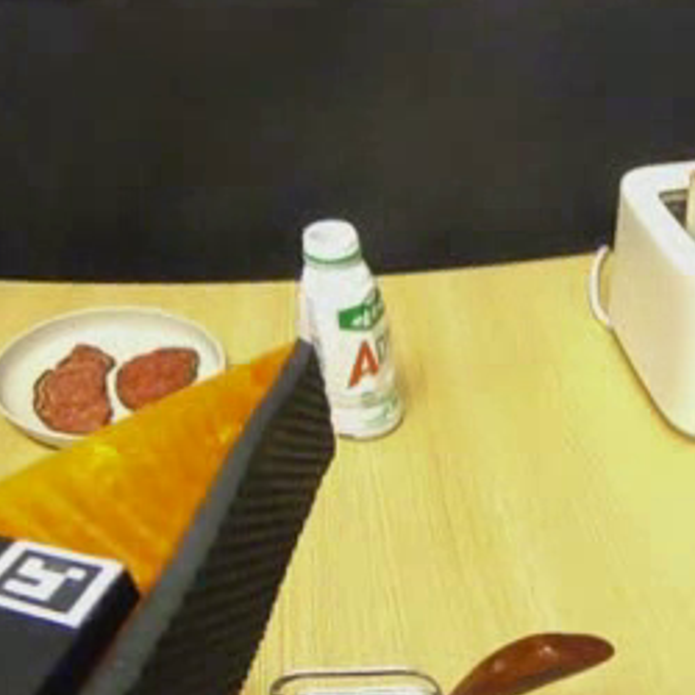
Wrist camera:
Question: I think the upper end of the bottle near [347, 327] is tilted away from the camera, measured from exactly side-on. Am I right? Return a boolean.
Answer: false

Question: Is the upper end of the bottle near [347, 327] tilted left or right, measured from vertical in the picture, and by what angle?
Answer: left by 14 deg

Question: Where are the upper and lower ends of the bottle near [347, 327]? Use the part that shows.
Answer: [322, 220] and [376, 434]

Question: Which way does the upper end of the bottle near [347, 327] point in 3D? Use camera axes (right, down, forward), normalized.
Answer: x=-0.17, y=-0.86, z=-0.48

